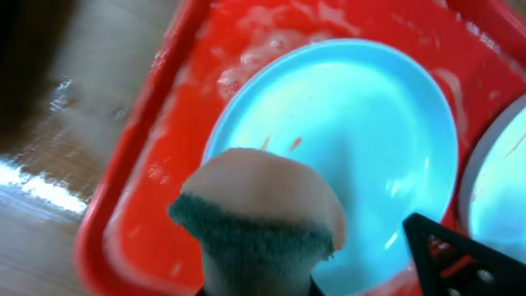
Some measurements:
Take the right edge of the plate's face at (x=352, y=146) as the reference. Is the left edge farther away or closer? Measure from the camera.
closer
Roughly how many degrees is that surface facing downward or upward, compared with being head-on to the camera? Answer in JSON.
{"direction": "down", "degrees": 15}
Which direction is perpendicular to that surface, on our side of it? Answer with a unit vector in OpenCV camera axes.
[0.20, 0.23, -0.95]
